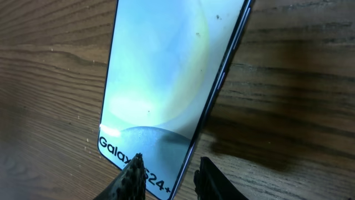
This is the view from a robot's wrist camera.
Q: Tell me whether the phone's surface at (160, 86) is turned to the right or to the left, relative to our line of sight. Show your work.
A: Normal (right, down, forward): (-0.47, 0.21, -0.86)
Result: Left.
